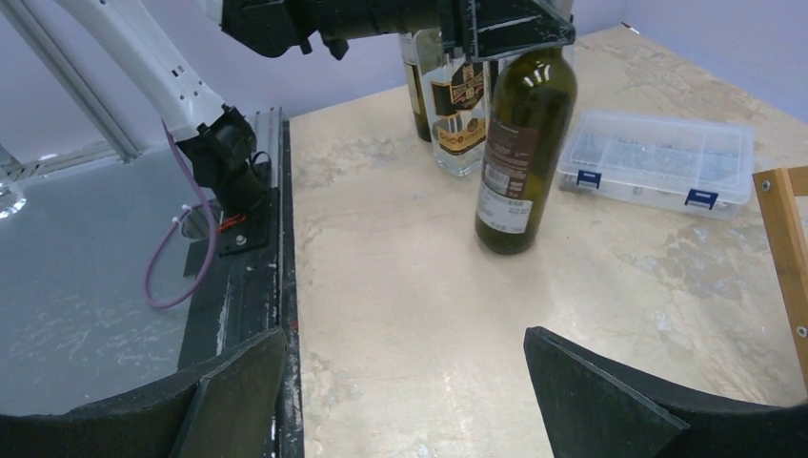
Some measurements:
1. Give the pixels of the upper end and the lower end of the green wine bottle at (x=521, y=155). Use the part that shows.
(x=543, y=46) and (x=501, y=253)
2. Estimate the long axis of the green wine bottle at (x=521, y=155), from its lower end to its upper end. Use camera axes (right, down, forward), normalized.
[-0.01, -0.74, -0.67]
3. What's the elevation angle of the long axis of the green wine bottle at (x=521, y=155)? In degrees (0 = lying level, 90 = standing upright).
80°
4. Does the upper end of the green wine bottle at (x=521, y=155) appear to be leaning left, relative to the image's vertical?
no
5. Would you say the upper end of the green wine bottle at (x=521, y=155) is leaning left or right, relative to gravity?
right
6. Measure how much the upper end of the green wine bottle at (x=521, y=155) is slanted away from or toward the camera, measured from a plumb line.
away from the camera by 5°
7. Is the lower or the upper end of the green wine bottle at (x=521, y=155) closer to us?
the upper end
